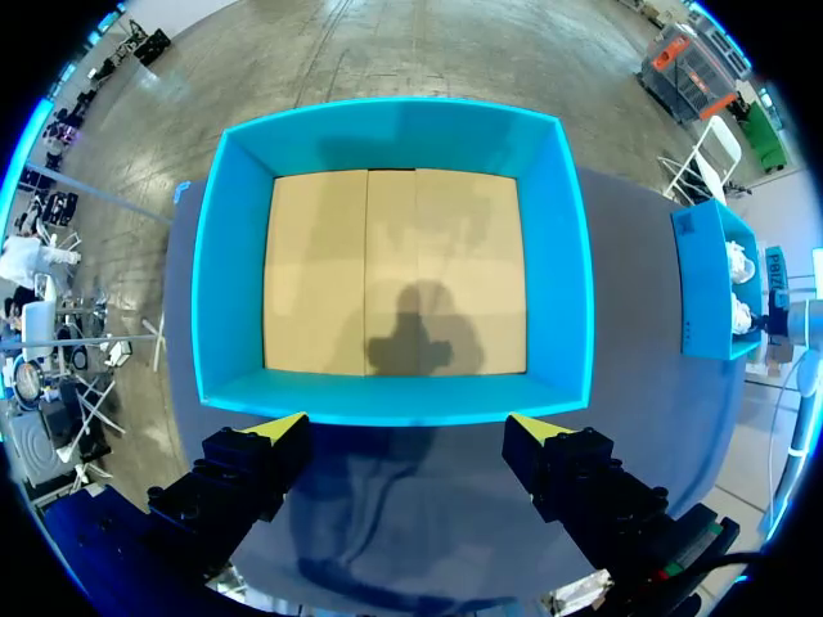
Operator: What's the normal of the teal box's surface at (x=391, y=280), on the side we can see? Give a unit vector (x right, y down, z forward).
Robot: x=0.02, y=-0.02, z=-1.00
